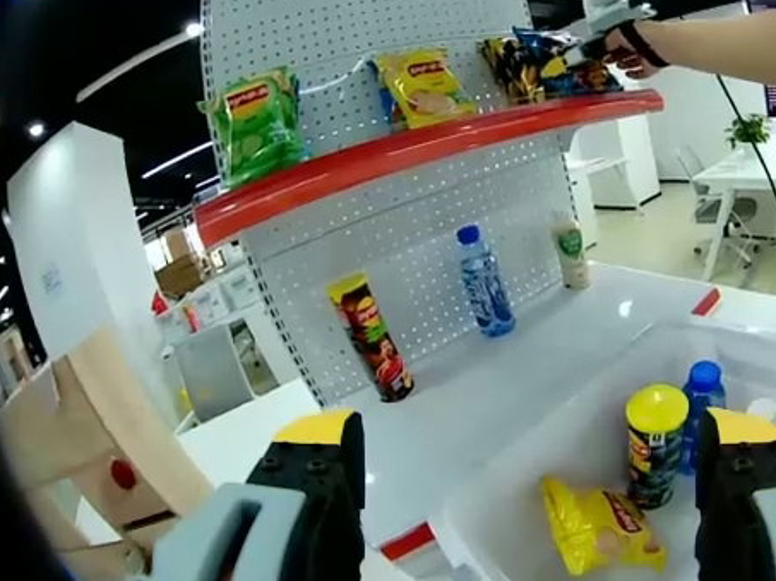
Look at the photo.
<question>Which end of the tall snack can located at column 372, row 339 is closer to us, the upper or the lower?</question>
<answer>the upper end</answer>
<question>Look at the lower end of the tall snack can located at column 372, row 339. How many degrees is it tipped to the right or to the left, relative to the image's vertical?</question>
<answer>26 degrees to the right</answer>
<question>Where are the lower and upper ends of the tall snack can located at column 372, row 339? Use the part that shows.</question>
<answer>column 402, row 398 and column 344, row 277</answer>
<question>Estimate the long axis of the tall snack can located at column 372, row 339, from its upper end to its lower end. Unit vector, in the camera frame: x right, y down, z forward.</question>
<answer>(0.36, 0.89, 0.29)</answer>
